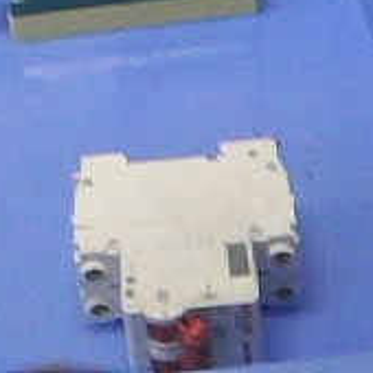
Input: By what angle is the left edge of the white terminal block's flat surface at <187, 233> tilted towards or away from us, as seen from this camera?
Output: 4° away from us
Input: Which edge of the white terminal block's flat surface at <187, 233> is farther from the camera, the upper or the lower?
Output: The upper edge
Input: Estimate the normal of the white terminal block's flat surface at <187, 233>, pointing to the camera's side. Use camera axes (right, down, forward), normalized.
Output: x=-0.05, y=-0.65, z=-0.76
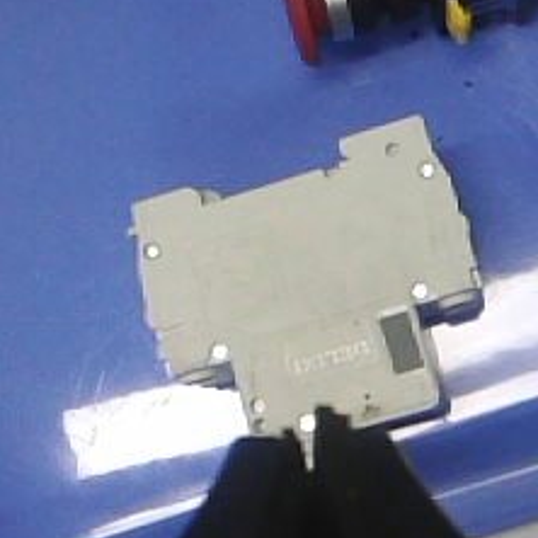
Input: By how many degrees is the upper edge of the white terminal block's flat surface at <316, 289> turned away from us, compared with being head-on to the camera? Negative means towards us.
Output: 6
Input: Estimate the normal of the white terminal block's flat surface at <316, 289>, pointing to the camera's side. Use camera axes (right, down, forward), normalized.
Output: x=-0.17, y=-0.12, z=-0.98
